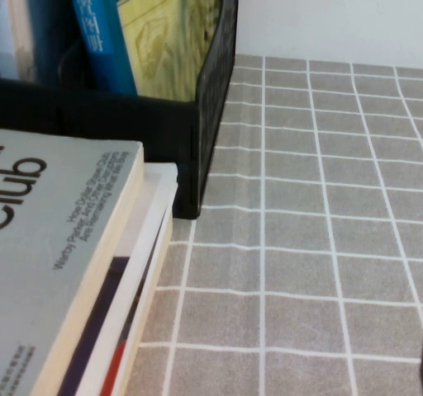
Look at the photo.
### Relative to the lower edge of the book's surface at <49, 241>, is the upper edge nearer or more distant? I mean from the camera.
more distant

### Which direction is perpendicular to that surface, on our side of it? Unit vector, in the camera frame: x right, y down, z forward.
(0.05, -0.77, -0.64)

